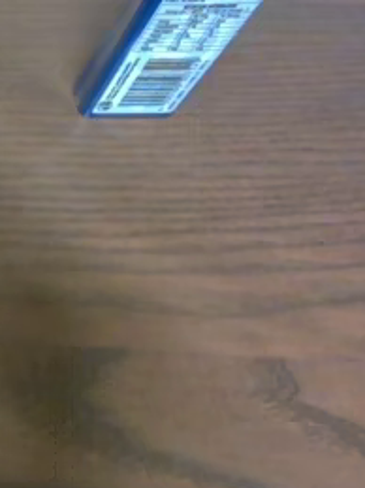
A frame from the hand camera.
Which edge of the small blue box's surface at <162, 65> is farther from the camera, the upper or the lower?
lower

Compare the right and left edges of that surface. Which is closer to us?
left

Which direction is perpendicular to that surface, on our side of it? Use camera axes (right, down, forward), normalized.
x=0.22, y=0.88, z=-0.41

